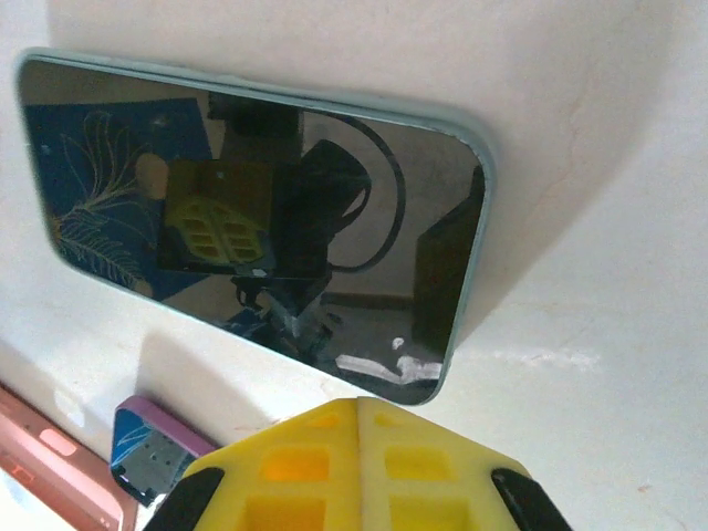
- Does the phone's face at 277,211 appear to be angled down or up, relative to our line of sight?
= Down
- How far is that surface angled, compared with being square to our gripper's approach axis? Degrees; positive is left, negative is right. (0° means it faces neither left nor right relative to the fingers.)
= 23
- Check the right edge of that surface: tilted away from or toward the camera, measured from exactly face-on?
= Toward
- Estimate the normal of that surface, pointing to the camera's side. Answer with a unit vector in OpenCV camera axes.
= [-0.39, 0.35, -0.85]
